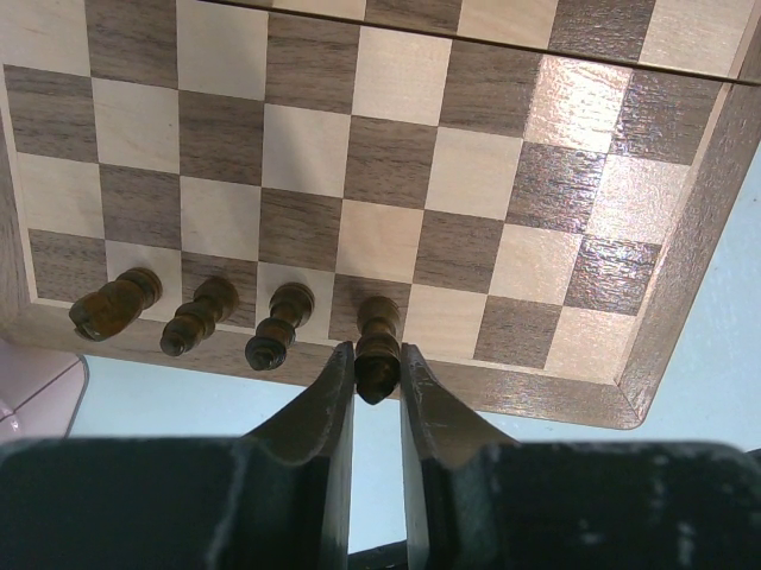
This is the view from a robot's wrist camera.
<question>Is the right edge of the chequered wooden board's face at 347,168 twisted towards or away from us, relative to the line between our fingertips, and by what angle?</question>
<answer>towards by 2°</answer>
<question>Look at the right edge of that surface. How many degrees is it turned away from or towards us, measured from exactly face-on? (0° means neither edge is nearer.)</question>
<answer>towards by 6°</answer>
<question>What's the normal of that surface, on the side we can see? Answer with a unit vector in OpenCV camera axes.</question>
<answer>x=-0.04, y=0.35, z=-0.93</answer>
